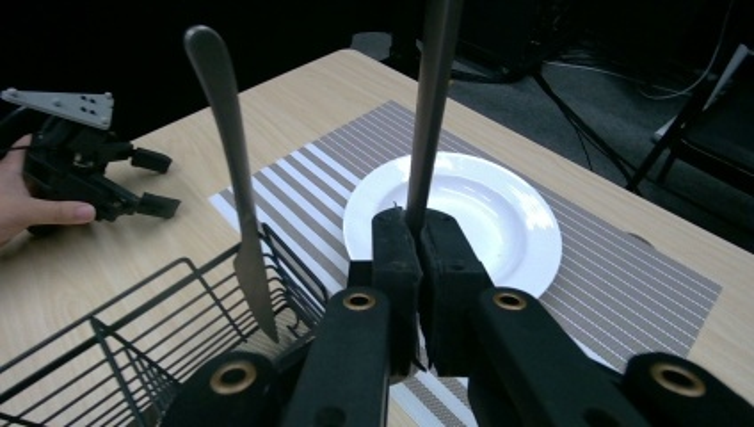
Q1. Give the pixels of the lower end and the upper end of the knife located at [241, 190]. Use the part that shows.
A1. [263, 344] and [217, 25]

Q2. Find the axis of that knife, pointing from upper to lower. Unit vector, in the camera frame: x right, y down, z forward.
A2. x=-0.07, y=0.82, z=0.56

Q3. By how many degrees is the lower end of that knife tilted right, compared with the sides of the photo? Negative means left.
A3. 8

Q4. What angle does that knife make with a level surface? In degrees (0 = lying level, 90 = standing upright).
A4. 75 deg.

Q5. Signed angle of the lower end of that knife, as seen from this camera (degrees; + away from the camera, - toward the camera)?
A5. 36

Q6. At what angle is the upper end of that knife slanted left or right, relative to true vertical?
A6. Right by 11 deg.

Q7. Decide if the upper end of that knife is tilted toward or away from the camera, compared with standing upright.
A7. Away.

